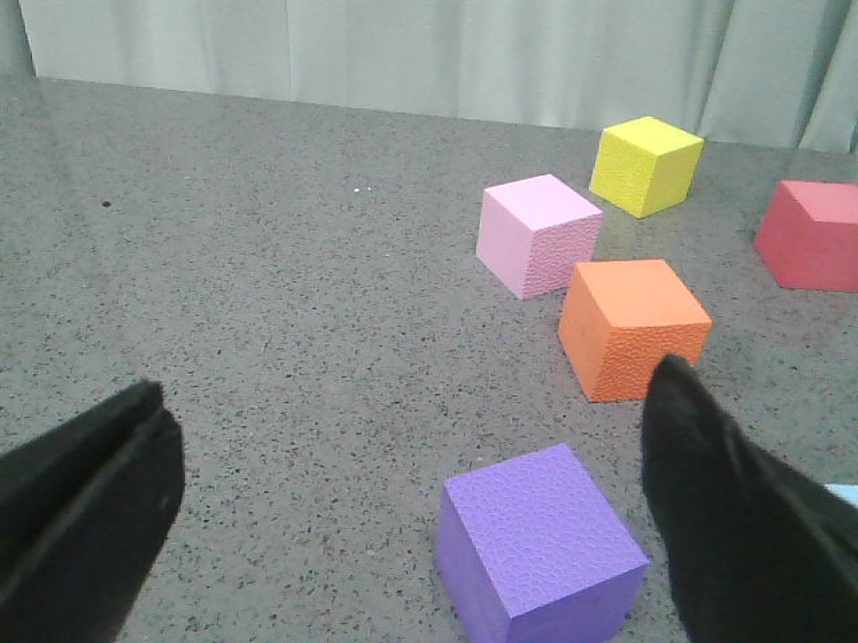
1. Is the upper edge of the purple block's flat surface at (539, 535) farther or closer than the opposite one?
farther
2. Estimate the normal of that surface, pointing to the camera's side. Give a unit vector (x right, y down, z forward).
x=0.05, y=-0.76, z=-0.65
